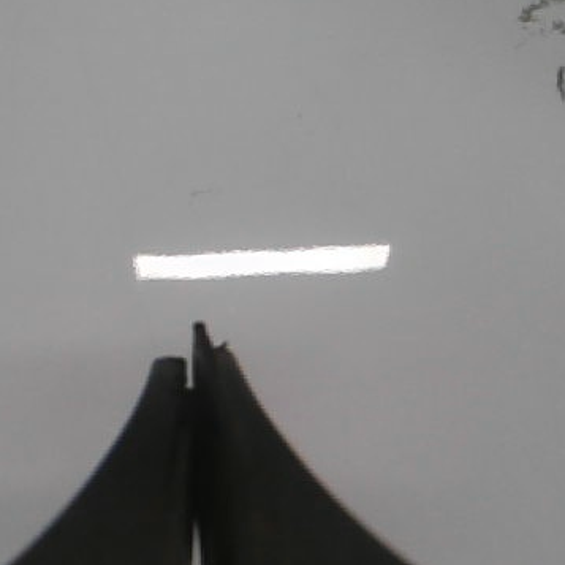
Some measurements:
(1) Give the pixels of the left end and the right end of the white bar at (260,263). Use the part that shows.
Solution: (133,269) and (390,257)
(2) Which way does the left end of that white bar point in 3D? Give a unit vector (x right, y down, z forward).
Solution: [-0.99, 0.05, -0.10]
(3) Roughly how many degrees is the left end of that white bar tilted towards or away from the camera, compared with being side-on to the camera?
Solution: towards by 4 deg
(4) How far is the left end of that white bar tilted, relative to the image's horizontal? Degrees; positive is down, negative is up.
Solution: 3
